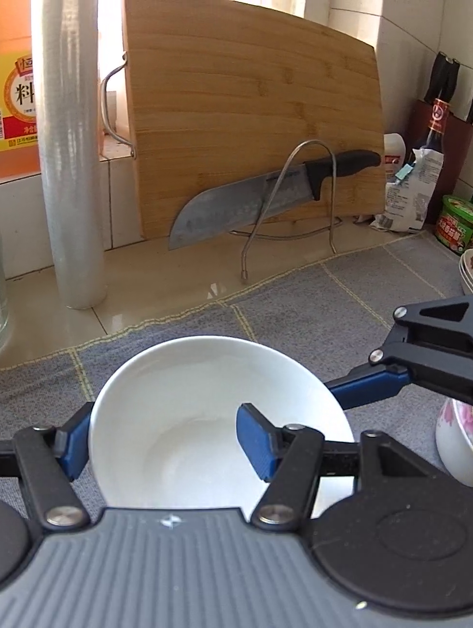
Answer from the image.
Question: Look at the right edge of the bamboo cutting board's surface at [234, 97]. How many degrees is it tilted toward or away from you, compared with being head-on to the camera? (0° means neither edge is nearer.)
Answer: 33° away from me

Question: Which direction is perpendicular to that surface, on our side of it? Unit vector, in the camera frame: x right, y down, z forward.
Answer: [0.53, 0.32, -0.78]

